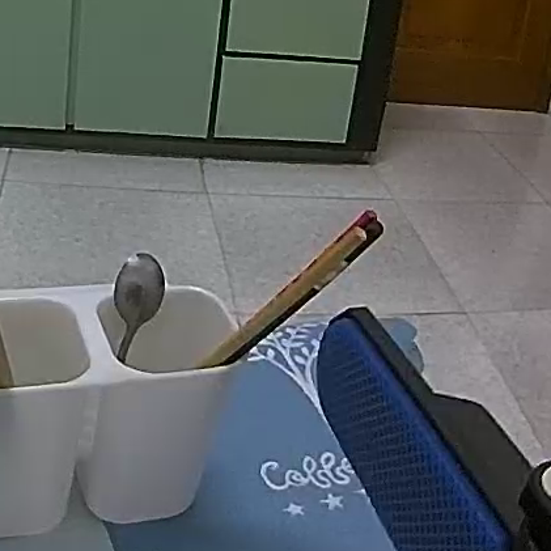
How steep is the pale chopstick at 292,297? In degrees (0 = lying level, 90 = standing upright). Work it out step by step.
Ends: left 203,372; right 377,218
Axis, right to left (right, down, forward): (-0.65, 0.59, 0.49)
Up: (0.19, -0.83, -0.52)
Result: 60°

